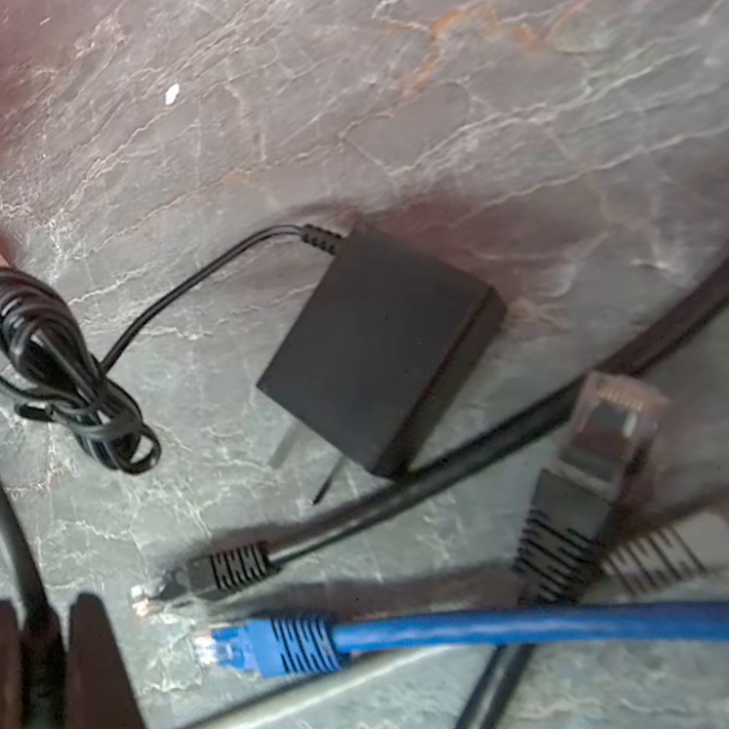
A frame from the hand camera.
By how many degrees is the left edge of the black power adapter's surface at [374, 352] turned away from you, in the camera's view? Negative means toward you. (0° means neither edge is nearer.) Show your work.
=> Normal (right, down, forward): [-0.28, -0.17, -0.94]
Result: 16
